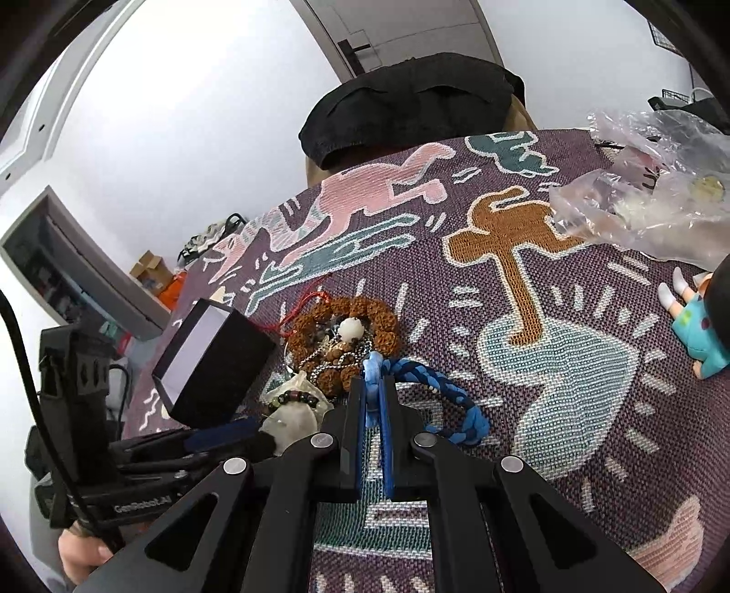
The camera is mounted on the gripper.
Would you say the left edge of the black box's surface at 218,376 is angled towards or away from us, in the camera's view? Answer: towards
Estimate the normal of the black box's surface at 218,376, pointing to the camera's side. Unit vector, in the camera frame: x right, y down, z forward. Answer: x=0.81, y=0.10, z=-0.58
